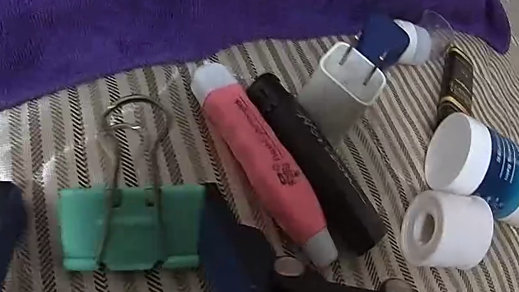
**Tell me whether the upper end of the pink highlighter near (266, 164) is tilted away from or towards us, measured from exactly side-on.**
away

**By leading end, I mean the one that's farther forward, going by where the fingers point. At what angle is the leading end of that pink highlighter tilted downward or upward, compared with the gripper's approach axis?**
37 deg up

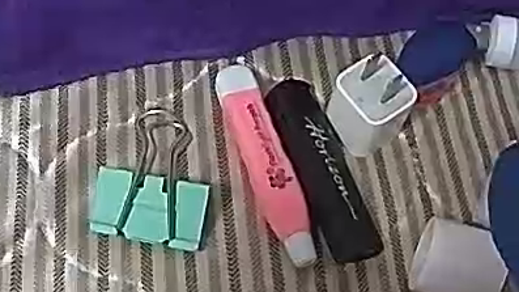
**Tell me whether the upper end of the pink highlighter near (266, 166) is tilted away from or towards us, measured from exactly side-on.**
away

